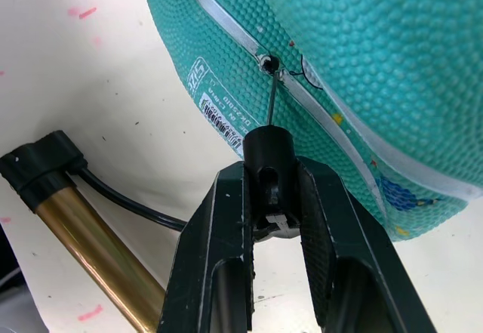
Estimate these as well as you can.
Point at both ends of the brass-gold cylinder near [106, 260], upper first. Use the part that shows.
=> [50, 195] and [162, 324]
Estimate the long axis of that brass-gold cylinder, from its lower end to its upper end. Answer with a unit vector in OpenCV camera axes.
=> x=-0.66, y=-0.75, z=-0.05
